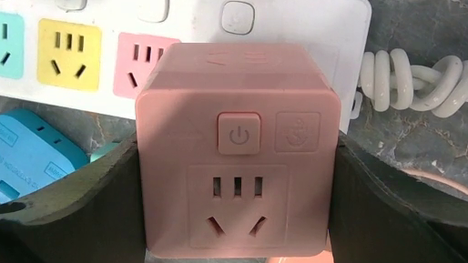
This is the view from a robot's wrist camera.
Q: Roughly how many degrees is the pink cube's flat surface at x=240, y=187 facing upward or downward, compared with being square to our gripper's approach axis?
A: 36 deg upward.
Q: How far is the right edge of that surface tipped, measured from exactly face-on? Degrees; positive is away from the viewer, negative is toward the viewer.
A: 2
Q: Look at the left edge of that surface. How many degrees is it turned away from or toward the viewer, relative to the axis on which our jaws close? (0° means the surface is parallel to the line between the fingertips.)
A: 3 deg toward the viewer.
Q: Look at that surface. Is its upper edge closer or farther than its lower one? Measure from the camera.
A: Closer.
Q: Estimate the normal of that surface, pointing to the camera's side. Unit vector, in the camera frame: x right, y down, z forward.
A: [0.02, 0.35, -0.94]
